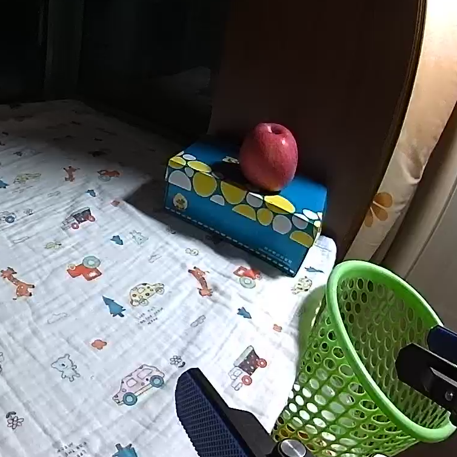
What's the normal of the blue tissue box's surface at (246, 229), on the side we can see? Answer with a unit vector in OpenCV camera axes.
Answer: (-0.36, 0.50, -0.79)
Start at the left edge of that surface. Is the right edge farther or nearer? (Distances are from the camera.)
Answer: Nearer.
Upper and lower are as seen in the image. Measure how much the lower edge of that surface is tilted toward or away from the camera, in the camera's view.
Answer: Away from the camera by 32°.
